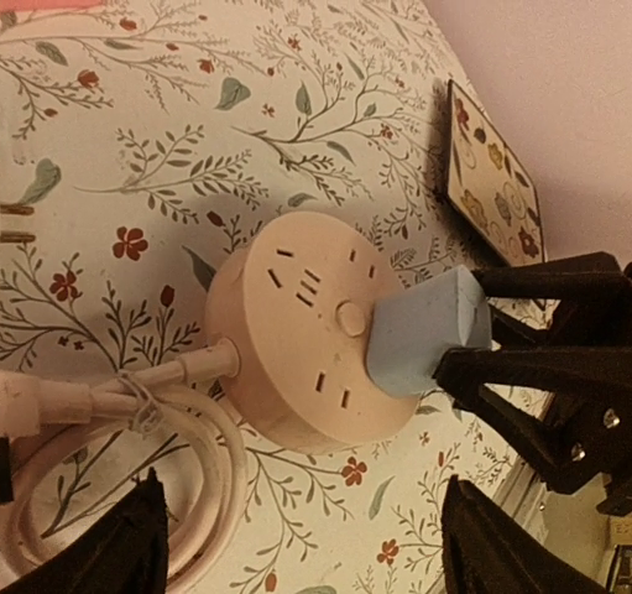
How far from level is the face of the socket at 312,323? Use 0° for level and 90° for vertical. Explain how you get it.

Normal (right, down, forward): (0.65, -0.35, -0.68)
Up: (0.63, -0.24, -0.74)
Result: 7°

